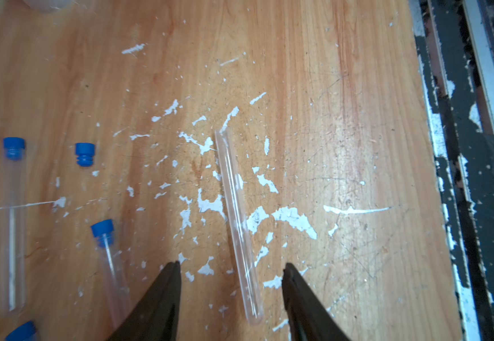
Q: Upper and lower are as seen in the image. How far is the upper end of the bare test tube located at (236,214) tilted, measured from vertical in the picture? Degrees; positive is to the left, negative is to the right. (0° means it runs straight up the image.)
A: 10
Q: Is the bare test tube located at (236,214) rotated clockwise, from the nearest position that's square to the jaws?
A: No.
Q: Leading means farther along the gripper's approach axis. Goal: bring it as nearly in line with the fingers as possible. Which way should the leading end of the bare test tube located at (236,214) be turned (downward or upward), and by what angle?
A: Turn it down by 49 degrees.
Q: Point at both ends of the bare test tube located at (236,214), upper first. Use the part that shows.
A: (220,128) and (255,322)
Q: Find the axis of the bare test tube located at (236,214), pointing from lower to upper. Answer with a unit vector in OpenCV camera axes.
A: x=-0.21, y=-0.96, z=0.19
